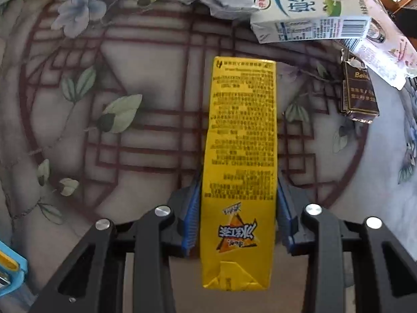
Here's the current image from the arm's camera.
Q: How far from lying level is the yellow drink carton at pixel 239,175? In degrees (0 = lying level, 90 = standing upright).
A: 2°
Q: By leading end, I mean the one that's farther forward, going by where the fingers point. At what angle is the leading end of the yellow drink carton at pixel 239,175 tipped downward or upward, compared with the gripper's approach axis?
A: up by 59°
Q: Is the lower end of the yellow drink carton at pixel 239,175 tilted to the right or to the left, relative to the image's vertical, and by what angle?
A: left by 2°
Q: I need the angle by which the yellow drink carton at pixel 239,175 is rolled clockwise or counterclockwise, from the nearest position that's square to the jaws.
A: CW by 2°
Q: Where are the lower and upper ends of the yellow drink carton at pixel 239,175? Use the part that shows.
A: 235,291 and 243,56
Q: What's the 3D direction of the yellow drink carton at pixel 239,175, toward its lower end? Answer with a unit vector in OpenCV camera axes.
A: [-0.06, 0.99, -0.09]
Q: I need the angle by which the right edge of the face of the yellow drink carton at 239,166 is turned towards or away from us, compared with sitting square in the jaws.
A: towards by 3°
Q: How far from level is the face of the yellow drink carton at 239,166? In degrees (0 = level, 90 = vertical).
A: 20°
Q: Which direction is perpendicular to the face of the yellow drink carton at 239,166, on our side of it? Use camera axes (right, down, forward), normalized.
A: [-0.18, -0.11, -0.98]
